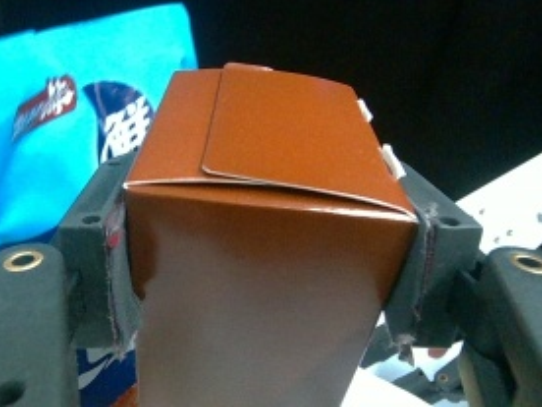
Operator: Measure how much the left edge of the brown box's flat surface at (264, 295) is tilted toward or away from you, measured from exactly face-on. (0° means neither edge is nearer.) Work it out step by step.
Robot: Normal (right, down, forward): x=0.06, y=0.53, z=-0.85
Result: toward me by 3°
